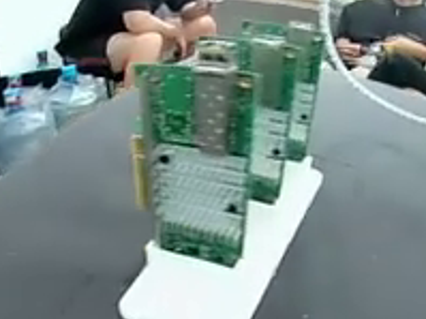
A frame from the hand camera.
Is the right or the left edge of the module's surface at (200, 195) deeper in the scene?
The left edge
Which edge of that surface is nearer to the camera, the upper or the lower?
The upper edge
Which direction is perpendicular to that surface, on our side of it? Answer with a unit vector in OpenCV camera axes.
[-0.36, 0.39, -0.85]
